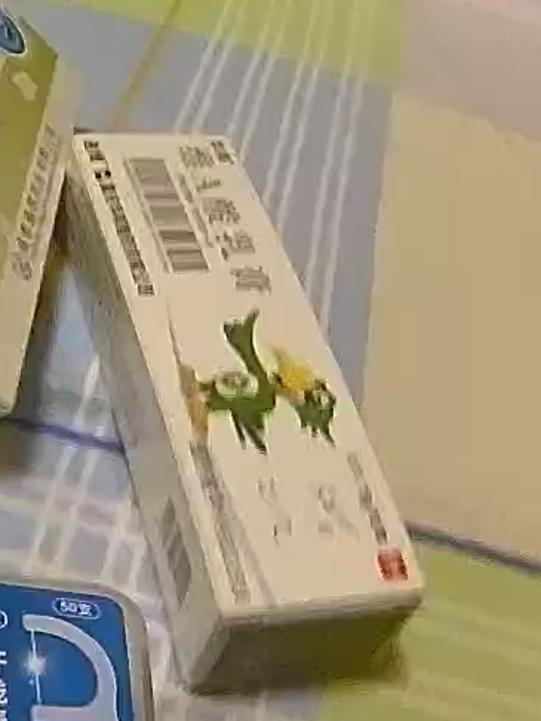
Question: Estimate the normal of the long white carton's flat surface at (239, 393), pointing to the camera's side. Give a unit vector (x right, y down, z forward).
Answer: [0.25, -0.68, -0.69]

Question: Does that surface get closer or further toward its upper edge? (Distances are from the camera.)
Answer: further

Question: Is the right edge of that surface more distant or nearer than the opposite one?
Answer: more distant

